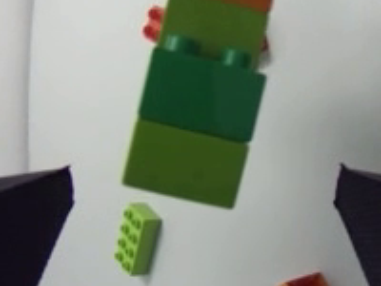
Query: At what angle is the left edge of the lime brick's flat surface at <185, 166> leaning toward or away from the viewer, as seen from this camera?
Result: Toward by 1°
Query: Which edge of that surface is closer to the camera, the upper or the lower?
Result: Upper
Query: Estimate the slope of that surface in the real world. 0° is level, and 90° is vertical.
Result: 56°
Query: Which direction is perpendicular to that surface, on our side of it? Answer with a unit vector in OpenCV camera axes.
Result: (0.02, 0.17, -0.98)
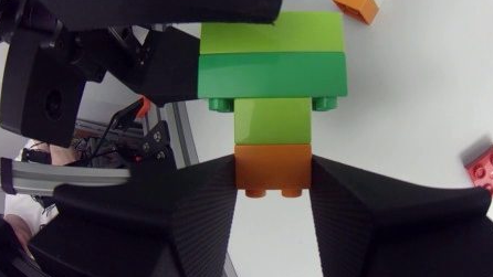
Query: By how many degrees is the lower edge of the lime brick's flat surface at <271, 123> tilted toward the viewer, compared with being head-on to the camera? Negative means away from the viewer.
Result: -1
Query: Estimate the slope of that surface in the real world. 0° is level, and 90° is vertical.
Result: 35°
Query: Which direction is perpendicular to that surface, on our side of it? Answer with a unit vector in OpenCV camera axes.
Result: (-0.14, 0.07, -0.99)
